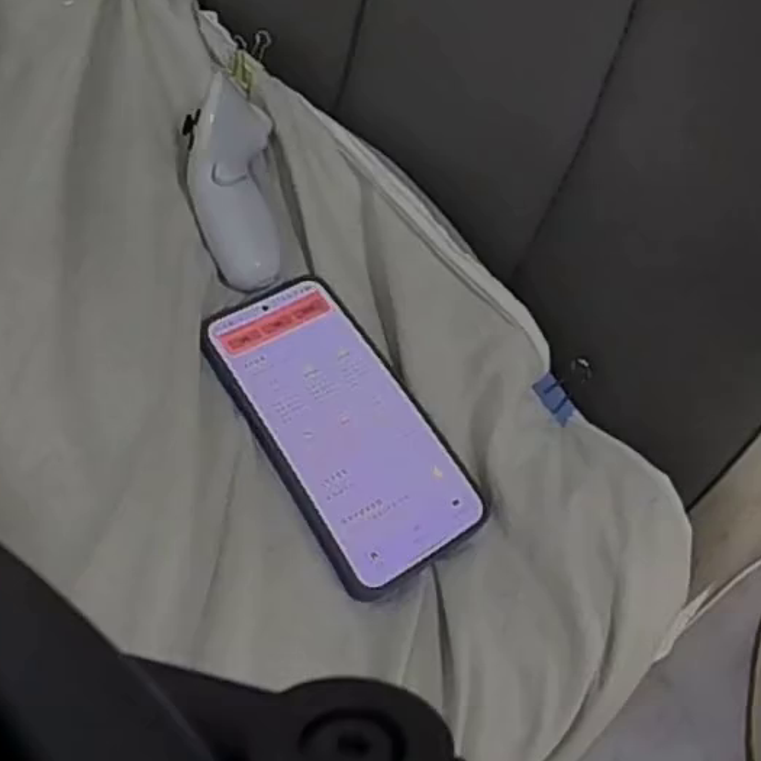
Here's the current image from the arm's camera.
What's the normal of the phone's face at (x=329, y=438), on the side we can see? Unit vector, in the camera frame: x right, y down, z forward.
(0.33, -0.55, -0.77)
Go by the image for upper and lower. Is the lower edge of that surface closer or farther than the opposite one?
closer
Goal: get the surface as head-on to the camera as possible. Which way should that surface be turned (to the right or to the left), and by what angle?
turn it 21° left
